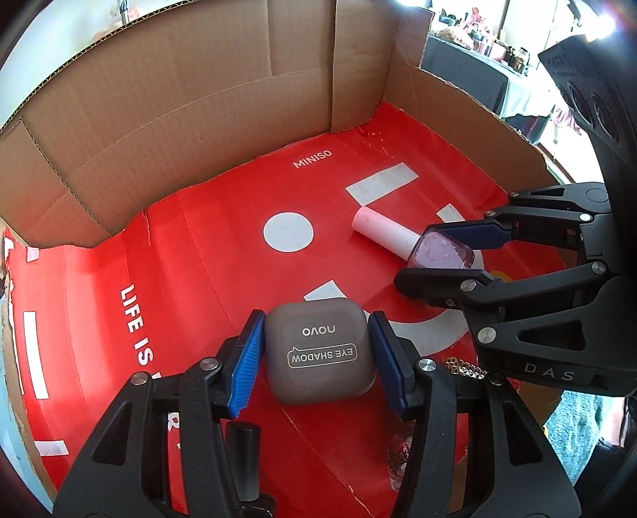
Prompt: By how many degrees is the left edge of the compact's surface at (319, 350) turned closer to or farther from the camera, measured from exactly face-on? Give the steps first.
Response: Normal (right, down, forward): [0.10, -0.52, -0.85]
Result: 6 deg closer

